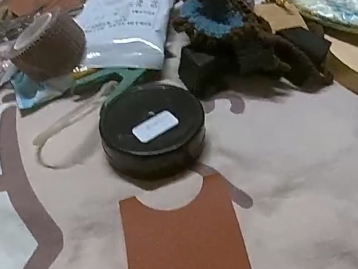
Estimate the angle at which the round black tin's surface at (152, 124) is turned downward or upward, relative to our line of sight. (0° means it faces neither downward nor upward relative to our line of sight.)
up by 44°
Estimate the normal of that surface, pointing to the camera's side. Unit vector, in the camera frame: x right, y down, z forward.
(-0.03, -0.67, -0.74)
